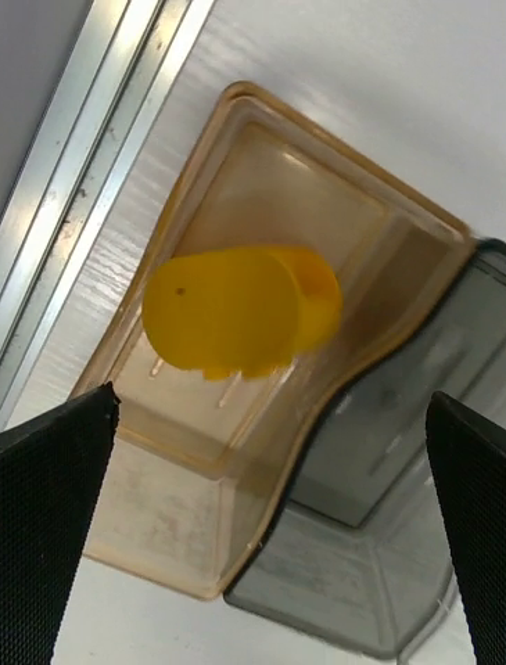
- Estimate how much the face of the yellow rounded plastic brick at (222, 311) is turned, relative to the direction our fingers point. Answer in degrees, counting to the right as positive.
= -2
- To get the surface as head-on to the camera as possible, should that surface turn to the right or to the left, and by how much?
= turn it 9 degrees right
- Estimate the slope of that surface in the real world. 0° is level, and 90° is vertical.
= 14 degrees
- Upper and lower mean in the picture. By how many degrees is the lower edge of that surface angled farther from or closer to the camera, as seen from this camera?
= 7 degrees farther
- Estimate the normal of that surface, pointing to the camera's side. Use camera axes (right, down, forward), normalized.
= (-0.10, 0.16, -0.98)
